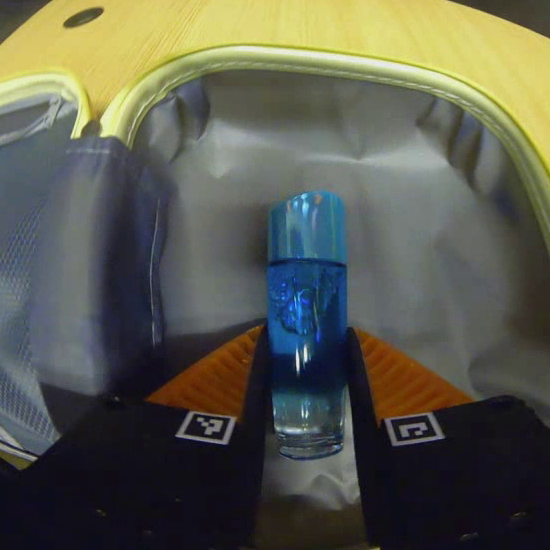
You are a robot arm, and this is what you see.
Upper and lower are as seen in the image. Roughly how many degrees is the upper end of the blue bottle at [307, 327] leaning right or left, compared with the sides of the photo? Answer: Left by 2°
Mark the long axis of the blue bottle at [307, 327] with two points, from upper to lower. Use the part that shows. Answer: [303, 192] and [312, 459]
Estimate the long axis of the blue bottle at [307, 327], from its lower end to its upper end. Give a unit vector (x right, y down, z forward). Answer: x=0.00, y=-1.00, z=0.08
